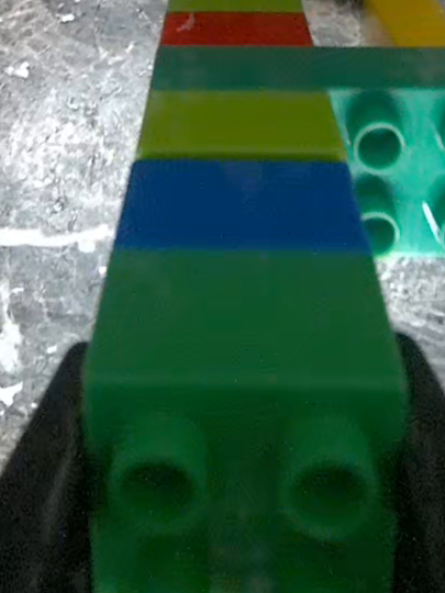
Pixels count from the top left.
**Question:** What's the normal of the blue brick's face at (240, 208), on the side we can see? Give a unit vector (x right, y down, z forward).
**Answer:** [0.01, -0.75, -0.67]

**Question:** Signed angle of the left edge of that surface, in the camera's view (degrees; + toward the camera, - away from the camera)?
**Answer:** 2

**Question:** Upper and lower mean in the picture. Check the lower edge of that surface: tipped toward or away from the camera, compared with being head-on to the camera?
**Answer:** toward

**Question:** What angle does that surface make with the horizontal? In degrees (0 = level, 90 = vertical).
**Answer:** 86°

